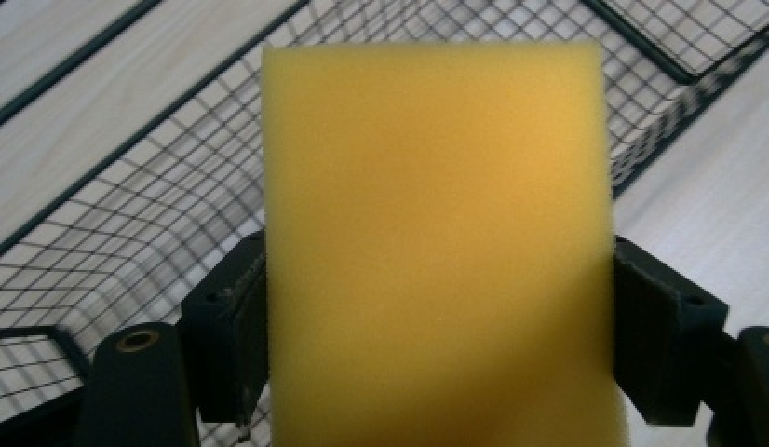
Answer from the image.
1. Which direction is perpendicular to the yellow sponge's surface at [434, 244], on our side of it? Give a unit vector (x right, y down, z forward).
(0.01, 0.00, -1.00)
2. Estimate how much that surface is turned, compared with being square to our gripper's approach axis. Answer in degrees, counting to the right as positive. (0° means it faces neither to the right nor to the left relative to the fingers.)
2
